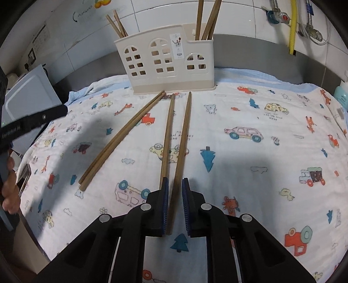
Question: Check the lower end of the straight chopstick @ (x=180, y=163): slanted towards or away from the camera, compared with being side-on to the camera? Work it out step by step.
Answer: Ends: lower (x=167, y=234); upper (x=190, y=91)
Axis, upper to lower (right, down, forward): (-0.16, 0.77, -0.62)
Result: towards the camera

